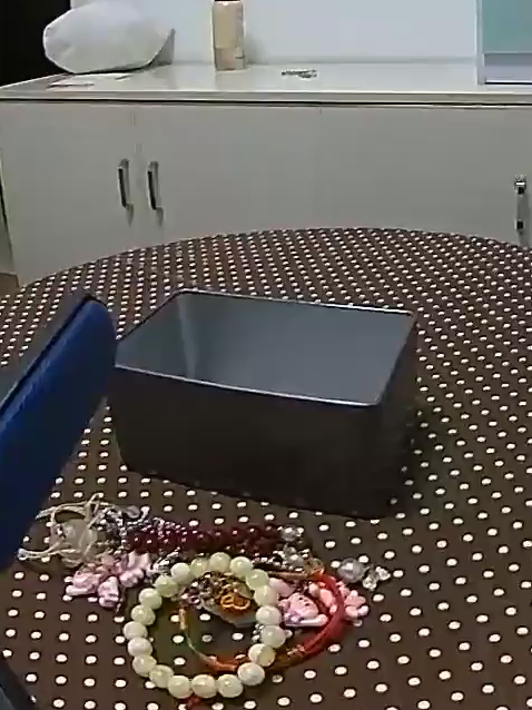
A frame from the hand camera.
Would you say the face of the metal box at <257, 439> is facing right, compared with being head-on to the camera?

nope

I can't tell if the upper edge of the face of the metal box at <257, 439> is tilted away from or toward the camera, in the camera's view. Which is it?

toward the camera

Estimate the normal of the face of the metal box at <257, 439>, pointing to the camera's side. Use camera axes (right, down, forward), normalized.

(-0.36, 0.48, -0.80)

